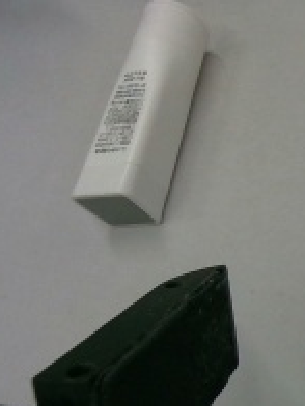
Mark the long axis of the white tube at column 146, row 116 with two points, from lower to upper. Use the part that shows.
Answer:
column 112, row 223 and column 182, row 5
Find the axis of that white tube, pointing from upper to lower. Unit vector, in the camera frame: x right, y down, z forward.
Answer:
[-0.23, 0.87, -0.44]
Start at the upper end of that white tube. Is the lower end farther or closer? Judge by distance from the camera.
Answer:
closer
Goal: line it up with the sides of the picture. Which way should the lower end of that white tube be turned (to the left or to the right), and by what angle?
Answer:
turn it 18° to the right
